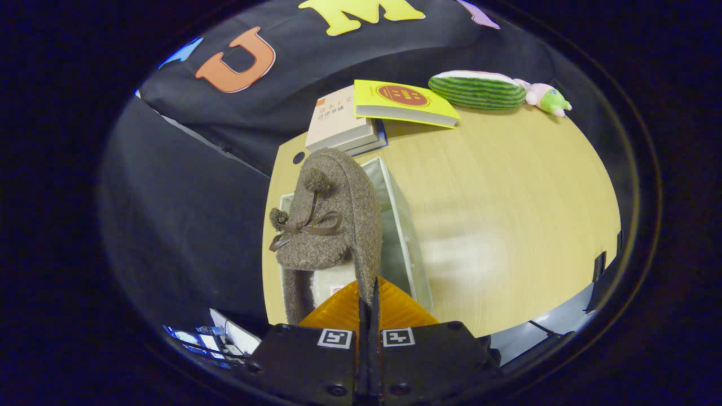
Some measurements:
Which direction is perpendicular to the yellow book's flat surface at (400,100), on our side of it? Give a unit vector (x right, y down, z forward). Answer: [0.10, -0.41, -0.91]
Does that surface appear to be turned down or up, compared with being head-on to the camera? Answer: Up
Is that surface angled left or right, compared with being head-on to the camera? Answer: Right
